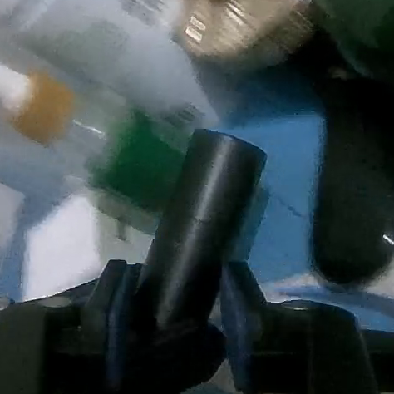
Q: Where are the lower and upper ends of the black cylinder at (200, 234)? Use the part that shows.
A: (169, 331) and (230, 135)
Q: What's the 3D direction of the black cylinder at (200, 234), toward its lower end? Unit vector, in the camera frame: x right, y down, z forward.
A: x=-0.29, y=0.94, z=-0.15
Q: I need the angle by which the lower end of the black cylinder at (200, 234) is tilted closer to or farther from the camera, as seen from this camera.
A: Closer to the camera by 6 degrees.
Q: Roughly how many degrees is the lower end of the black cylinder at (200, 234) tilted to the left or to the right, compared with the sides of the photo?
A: To the left by 17 degrees.
